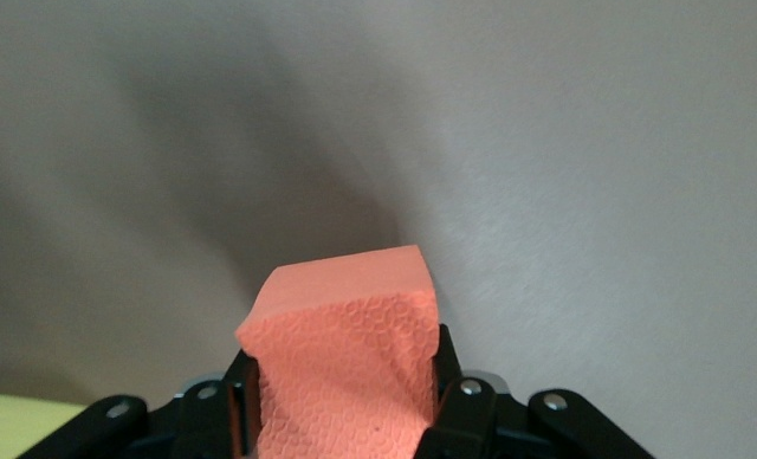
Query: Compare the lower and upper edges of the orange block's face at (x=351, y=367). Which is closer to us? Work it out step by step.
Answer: Normal (right, down, forward): (0.01, 0.11, -0.99)
Result: Upper.
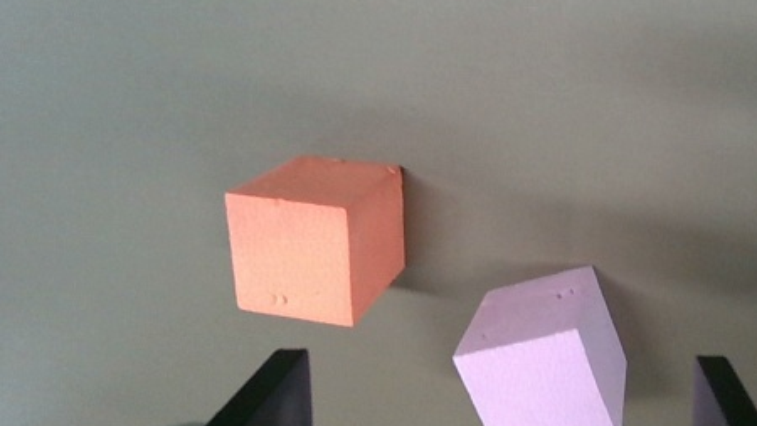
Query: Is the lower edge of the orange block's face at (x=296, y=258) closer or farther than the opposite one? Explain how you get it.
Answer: Normal (right, down, forward): (-0.39, 0.37, -0.84)
Result: Farther.
